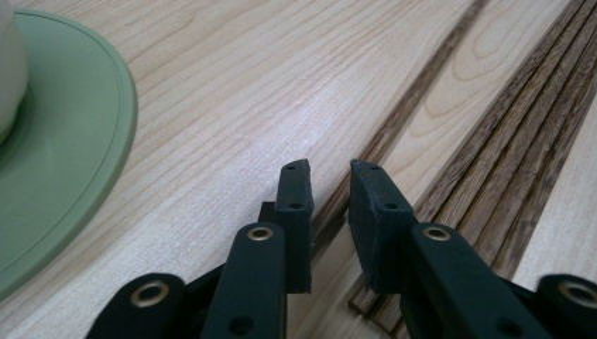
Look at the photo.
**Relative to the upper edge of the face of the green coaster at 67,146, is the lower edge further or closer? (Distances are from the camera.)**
closer

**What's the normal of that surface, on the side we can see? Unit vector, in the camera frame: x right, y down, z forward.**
x=0.05, y=-0.48, z=-0.88

